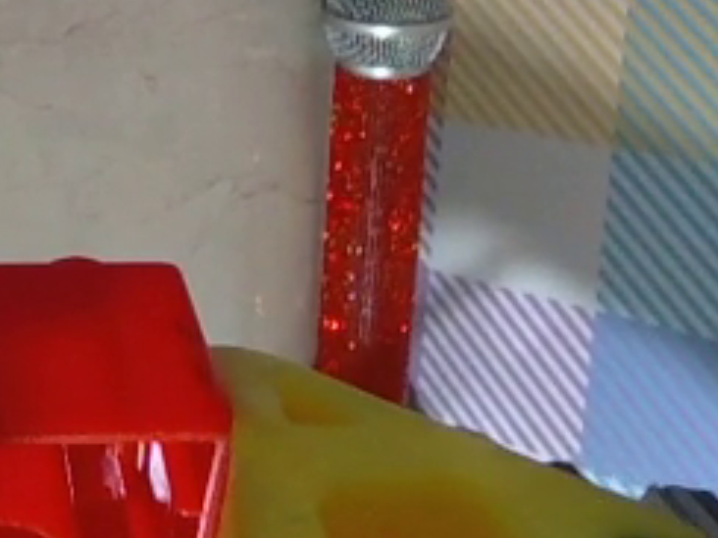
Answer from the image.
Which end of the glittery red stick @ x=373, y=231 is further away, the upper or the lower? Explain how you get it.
Ends: upper x=384, y=74; lower x=362, y=394
Axis, lower to upper (right, down, forward): (0.08, -0.86, -0.50)
Result: The lower end
